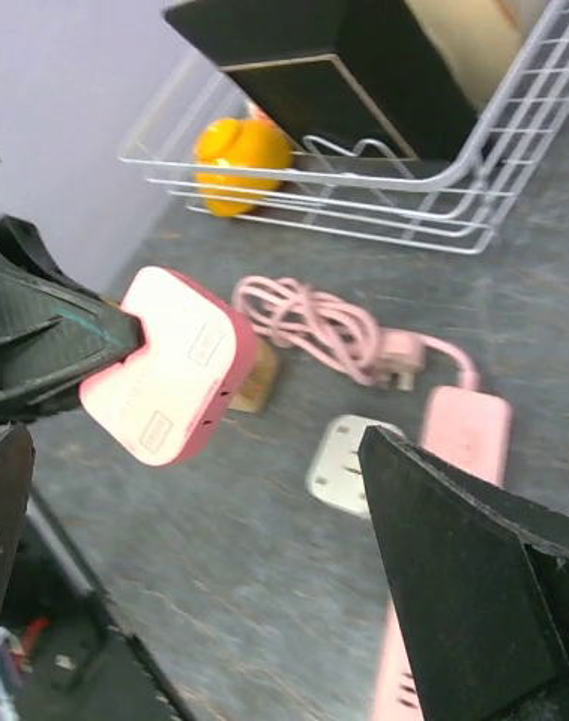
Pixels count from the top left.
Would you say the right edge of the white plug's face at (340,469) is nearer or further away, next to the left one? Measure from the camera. Nearer
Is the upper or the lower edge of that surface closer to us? The lower edge
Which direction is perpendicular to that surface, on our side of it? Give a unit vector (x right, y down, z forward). [-0.48, -0.49, -0.73]
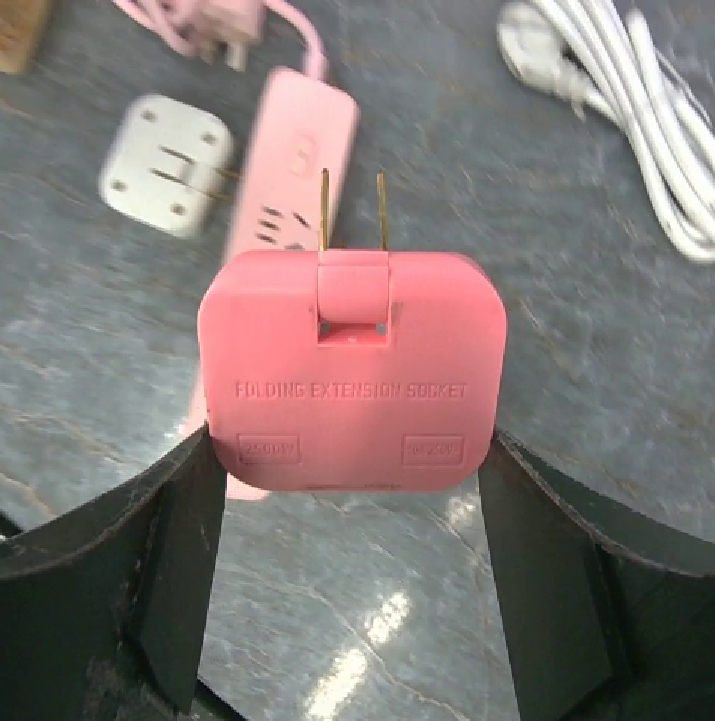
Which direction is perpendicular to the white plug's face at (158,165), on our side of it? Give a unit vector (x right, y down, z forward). [-0.09, -0.06, -0.99]
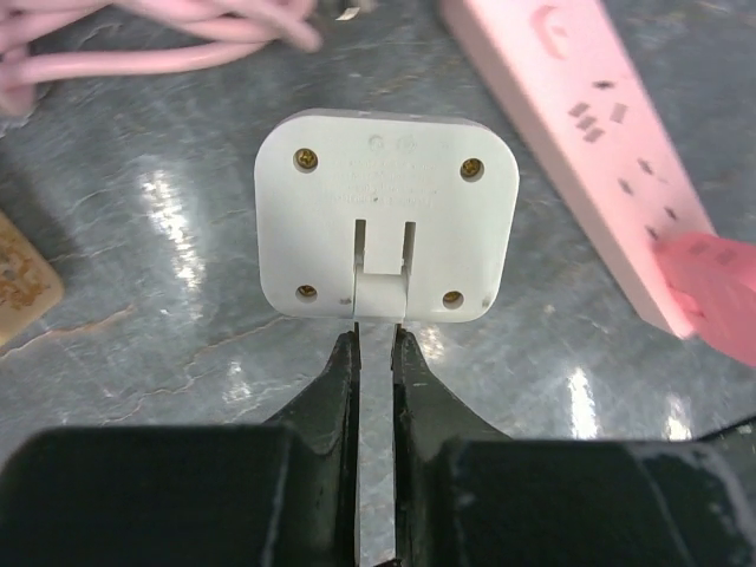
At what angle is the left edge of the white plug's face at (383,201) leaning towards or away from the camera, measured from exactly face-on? Towards the camera by 3 degrees
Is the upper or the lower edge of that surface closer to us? The upper edge
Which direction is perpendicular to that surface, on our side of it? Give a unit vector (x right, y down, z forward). [0.03, 0.50, -0.87]
